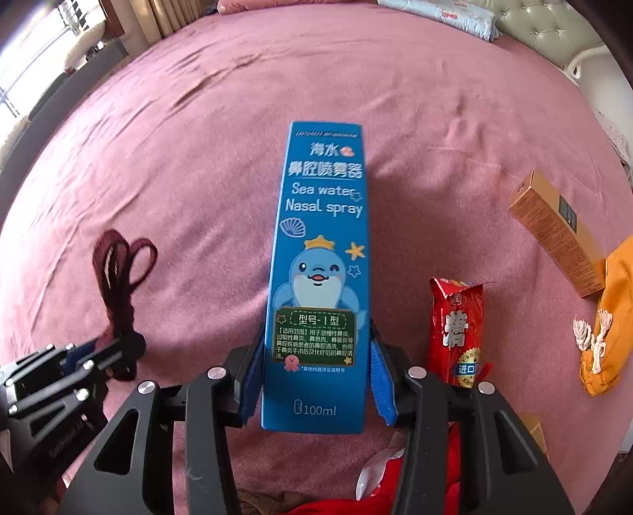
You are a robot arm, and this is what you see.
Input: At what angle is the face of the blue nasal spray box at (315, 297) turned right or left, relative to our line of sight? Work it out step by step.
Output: Normal (right, down, forward): [0.00, -0.34, -0.94]
Result: 0°.
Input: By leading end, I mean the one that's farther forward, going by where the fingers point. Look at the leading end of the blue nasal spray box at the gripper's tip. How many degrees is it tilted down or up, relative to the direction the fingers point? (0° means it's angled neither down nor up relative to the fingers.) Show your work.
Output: Ends: upper (329, 122); lower (309, 433)
Axis, lower to upper (right, down, forward): [0.06, -0.94, 0.34]
Fingers: [-0.01, -0.22, 0.98]
Result: Up by 58°.
